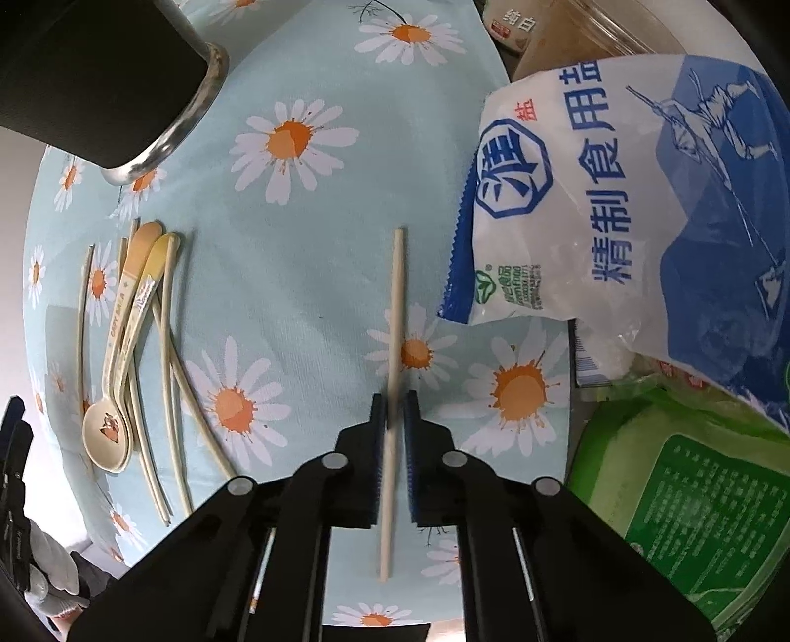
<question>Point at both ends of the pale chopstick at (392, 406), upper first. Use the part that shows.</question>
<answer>(400, 228) and (384, 581)</answer>
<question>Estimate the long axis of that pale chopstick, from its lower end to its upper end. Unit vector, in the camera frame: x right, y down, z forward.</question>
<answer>[0.04, -1.00, -0.06]</answer>
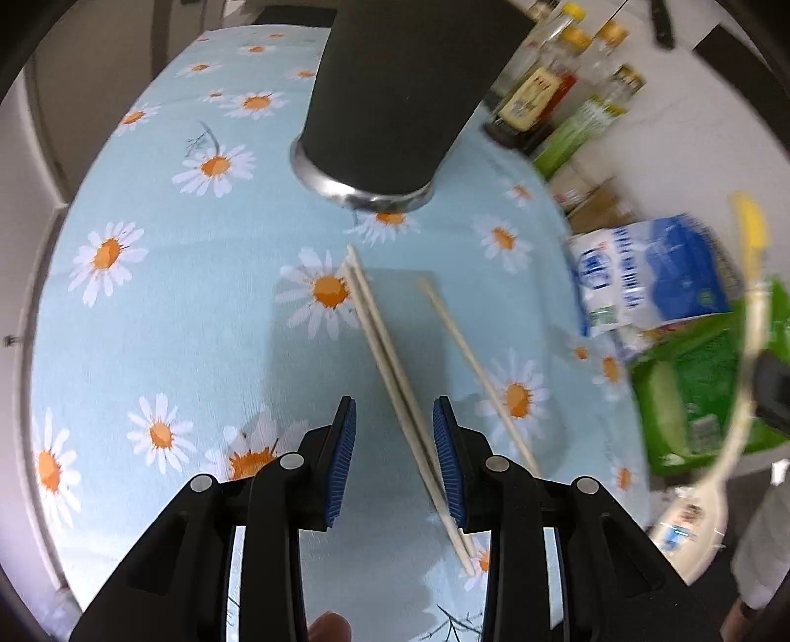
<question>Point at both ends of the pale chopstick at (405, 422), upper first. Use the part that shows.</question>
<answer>(344, 263) and (471, 576)</answer>
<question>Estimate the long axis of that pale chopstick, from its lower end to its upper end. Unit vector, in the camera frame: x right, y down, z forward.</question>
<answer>[-0.37, -0.89, 0.27]</answer>
